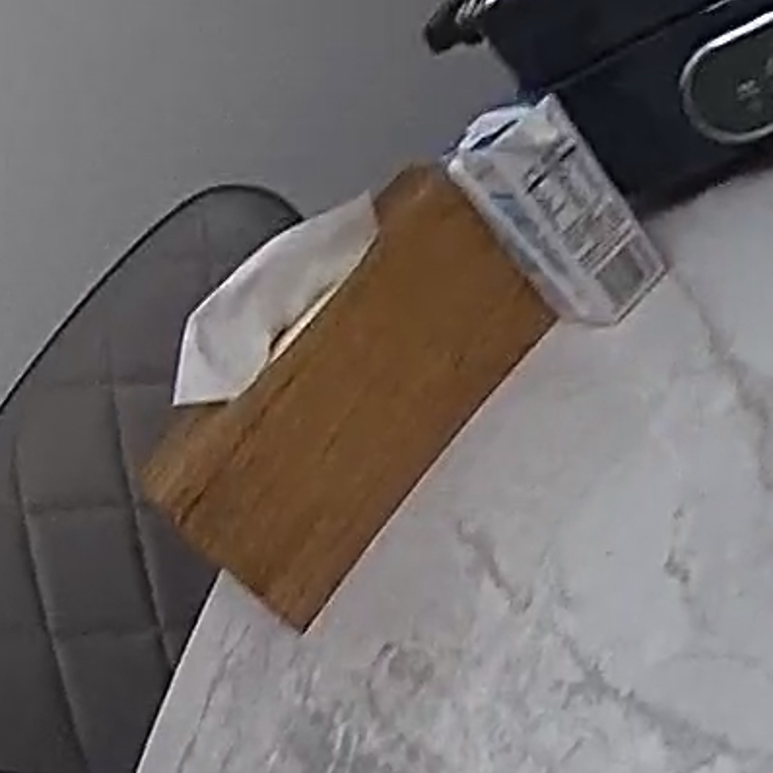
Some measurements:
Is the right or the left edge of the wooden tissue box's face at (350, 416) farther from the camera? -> the right edge
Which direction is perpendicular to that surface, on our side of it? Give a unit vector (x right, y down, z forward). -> x=0.35, y=0.08, z=-0.93
